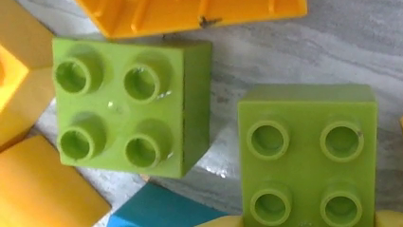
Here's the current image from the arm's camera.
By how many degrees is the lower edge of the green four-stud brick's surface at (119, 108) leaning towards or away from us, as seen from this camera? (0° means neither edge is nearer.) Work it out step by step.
Normal (right, down, forward): (-0.34, 0.28, -0.90)
Result: 18 degrees away.
